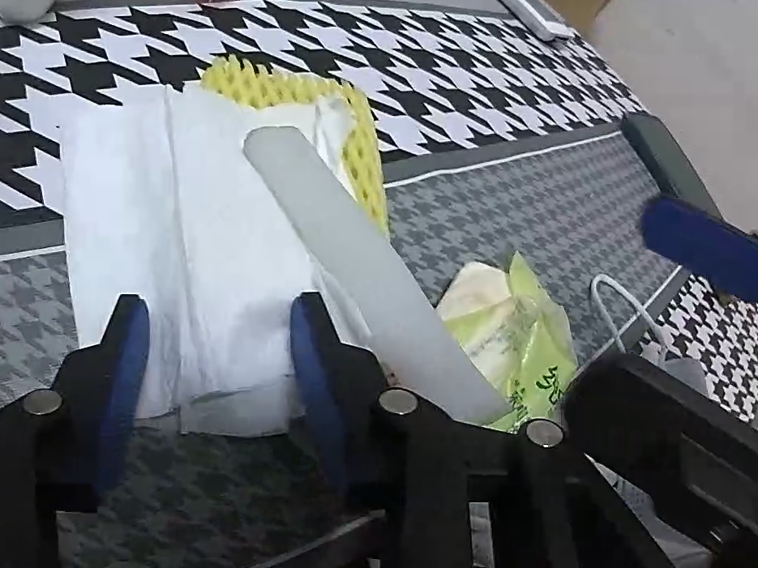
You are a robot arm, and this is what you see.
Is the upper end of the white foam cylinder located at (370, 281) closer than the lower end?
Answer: no
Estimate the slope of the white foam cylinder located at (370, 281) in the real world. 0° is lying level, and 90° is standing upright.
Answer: 3°
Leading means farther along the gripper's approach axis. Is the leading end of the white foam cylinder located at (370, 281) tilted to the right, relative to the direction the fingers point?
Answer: no
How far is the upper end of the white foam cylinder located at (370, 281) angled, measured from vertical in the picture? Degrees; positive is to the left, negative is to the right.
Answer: 36
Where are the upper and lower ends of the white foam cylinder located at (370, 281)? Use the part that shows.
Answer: (257, 128) and (476, 435)
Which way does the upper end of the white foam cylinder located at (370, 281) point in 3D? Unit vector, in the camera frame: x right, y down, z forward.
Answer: [-0.58, -0.79, 0.20]
